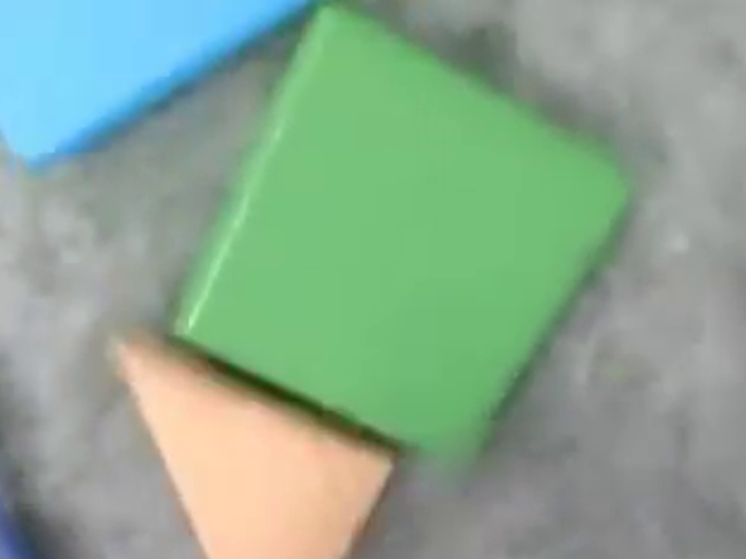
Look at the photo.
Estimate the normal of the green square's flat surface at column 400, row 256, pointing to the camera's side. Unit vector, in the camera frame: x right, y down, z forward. x=0.07, y=0.22, z=-0.97
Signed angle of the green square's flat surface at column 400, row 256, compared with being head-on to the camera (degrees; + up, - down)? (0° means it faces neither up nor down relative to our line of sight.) -12
